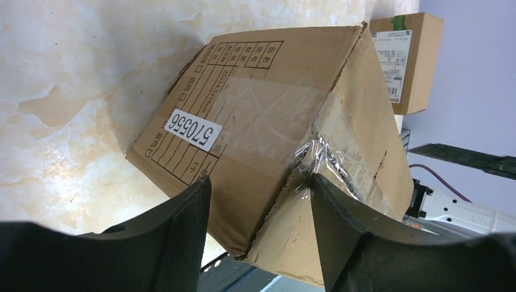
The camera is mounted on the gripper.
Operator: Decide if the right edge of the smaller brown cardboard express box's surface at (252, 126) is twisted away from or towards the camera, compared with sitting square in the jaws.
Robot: Towards
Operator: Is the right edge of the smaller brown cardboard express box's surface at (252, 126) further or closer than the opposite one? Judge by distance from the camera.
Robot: Closer
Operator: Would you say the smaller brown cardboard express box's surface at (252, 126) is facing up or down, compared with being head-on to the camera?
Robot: Up
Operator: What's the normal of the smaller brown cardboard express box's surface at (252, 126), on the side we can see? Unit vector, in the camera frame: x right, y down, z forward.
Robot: x=-0.55, y=-0.42, z=-0.72
